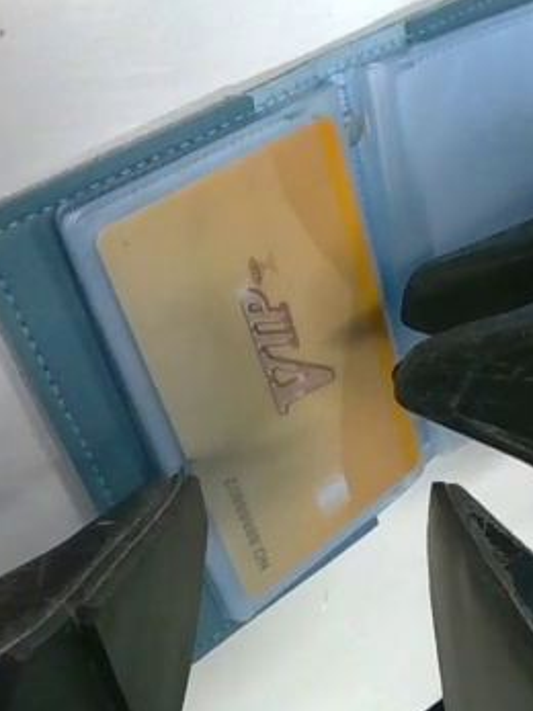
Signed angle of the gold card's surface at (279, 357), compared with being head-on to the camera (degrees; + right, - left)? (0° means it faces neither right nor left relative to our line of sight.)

36

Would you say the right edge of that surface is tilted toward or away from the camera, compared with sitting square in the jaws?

Away from the camera.

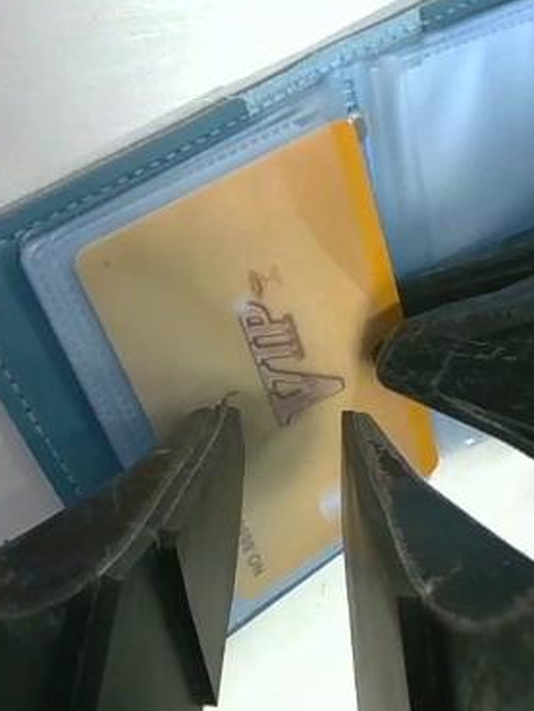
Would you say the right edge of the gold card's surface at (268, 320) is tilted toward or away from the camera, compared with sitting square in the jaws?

Away from the camera.

